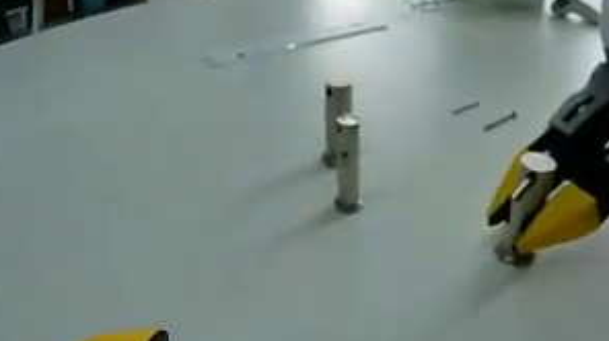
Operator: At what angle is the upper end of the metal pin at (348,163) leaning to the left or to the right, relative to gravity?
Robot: 0 deg
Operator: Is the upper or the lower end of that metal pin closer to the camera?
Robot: upper
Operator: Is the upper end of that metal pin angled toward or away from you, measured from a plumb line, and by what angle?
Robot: 0 deg
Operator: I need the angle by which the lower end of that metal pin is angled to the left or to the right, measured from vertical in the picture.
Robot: 0 deg
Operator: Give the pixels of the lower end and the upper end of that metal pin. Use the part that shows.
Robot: (348,212) and (348,113)
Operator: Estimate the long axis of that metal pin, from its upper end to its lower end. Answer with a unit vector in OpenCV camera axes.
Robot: (0.06, 0.84, 0.55)
